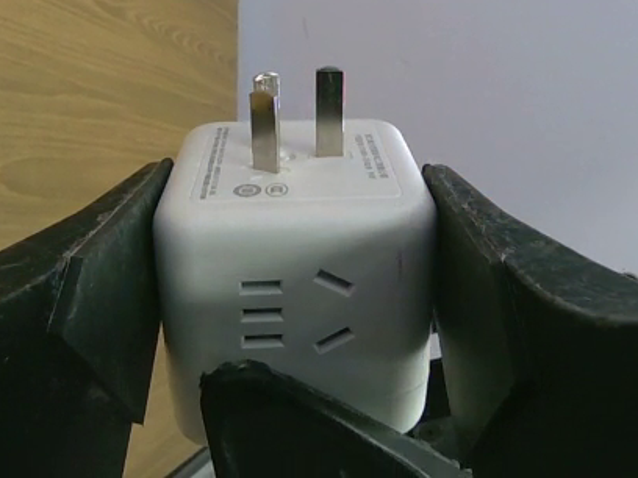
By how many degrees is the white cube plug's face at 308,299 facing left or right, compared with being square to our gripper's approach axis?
Right by 3 deg
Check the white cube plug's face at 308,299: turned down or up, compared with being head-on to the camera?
Down
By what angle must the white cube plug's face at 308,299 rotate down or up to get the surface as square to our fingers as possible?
Turn it down by 36 deg
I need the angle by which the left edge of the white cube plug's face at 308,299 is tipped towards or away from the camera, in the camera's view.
Towards by 1 deg
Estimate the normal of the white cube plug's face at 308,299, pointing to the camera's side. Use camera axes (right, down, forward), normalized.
x=0.03, y=0.45, z=-0.89
